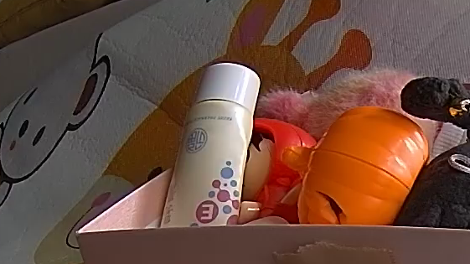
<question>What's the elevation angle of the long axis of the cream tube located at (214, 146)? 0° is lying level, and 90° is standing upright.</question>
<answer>48 deg.</answer>
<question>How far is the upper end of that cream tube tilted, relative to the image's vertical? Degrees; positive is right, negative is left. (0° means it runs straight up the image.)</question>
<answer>11</answer>
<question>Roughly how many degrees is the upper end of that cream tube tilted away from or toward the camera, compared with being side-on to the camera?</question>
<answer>Away by 24 deg.</answer>
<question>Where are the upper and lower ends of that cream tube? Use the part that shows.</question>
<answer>(233, 63) and (199, 231)</answer>
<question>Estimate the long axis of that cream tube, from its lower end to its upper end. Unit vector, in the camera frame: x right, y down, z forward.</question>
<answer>[0.15, -0.90, 0.42]</answer>
